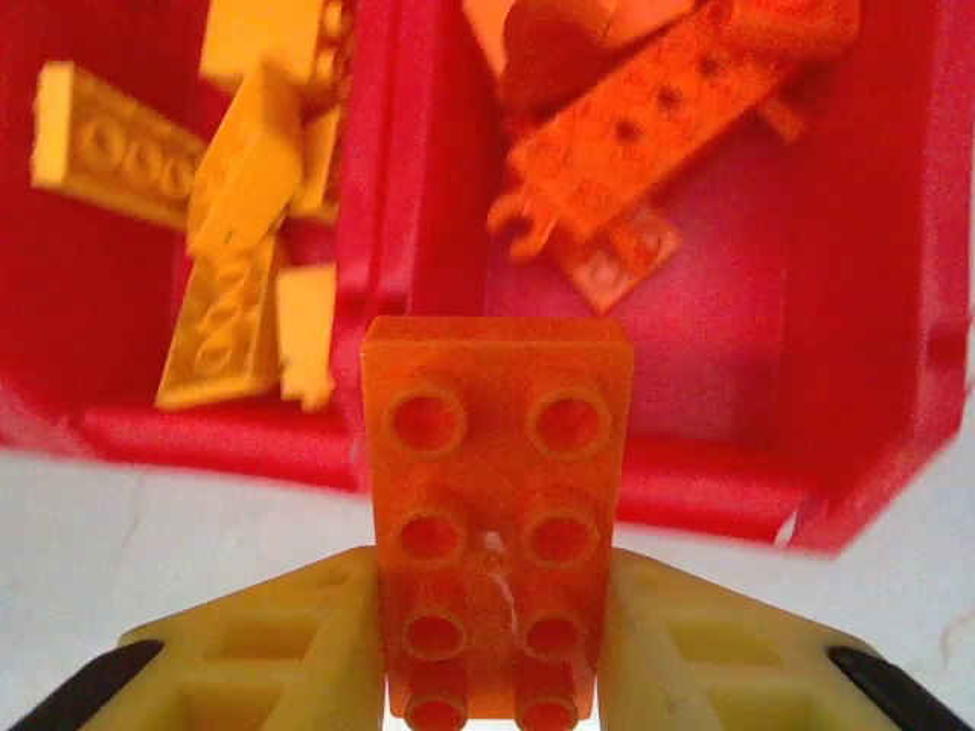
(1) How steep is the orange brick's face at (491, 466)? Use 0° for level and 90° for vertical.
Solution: 23 degrees
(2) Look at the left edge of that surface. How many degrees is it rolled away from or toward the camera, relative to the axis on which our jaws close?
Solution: 0 degrees
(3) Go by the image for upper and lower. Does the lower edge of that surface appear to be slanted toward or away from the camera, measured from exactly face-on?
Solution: away from the camera
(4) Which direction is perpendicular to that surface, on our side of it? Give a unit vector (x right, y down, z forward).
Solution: x=-0.01, y=0.38, z=-0.92
